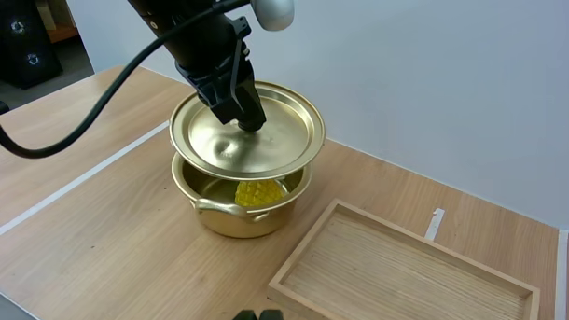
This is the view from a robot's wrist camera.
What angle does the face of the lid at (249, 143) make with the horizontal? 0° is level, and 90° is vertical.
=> 7°
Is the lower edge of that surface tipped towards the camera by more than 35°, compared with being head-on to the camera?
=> Yes
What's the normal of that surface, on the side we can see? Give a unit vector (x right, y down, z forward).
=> (0.09, -0.71, -0.70)
